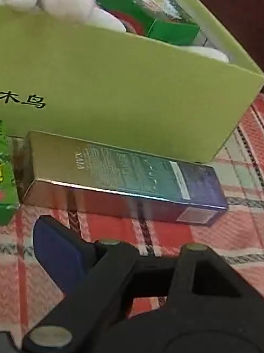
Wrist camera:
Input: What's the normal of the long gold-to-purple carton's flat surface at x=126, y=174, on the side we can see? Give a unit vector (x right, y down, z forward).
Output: x=0.48, y=-0.61, z=-0.62
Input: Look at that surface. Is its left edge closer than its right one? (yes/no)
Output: yes
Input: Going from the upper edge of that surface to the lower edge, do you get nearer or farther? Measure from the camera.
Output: nearer
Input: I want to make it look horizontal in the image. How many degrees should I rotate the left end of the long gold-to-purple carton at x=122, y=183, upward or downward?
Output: turn it downward by 9°
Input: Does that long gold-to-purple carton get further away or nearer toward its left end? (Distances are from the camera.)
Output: nearer
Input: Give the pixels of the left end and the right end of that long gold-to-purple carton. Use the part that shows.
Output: x=13, y=164 and x=229, y=200
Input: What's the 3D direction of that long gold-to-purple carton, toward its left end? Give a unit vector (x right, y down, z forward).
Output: x=-0.85, y=-0.15, z=-0.51
